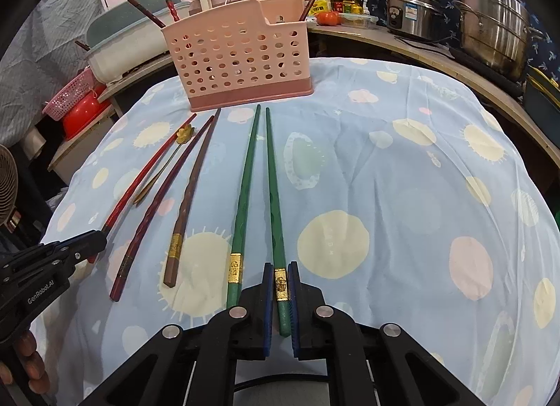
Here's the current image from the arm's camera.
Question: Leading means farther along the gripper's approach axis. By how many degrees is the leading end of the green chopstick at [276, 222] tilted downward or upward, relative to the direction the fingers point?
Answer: 39 degrees up

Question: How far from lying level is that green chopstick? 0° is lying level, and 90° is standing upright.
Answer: 2 degrees

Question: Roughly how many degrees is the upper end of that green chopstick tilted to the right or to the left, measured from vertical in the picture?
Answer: 4 degrees left

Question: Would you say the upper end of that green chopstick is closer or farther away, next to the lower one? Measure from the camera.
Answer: Farther away

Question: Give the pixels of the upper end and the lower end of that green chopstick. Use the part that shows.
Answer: [267, 107] and [285, 336]

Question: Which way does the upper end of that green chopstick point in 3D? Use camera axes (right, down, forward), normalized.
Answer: (-0.07, -0.77, 0.64)

